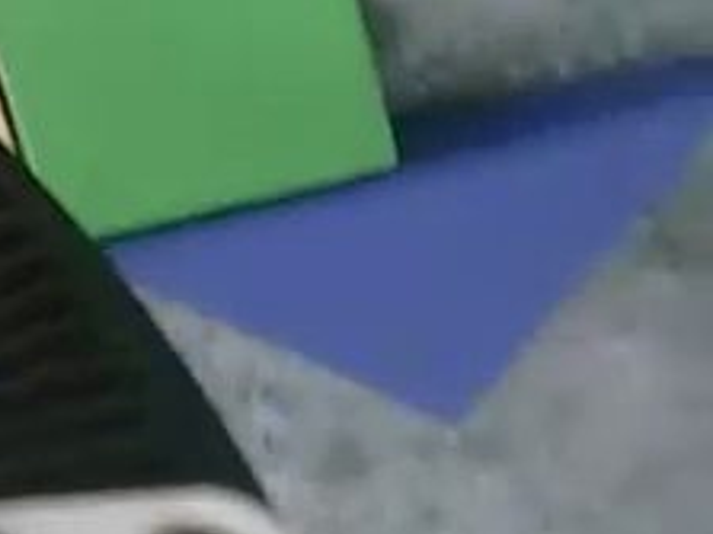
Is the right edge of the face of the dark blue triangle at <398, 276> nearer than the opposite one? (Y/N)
N

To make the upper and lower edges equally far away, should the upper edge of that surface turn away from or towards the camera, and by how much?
Turn it away from the camera by 43°

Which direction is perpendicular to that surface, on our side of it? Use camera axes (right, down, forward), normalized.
(0.24, 0.66, -0.72)

